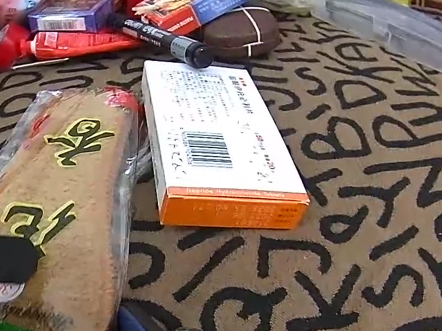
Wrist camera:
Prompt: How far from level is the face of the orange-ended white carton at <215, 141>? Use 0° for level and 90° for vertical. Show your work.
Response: Normal (right, down, forward): (0.16, -0.75, -0.64)
Up: (0.02, -0.76, -0.66)
Result: 8 degrees

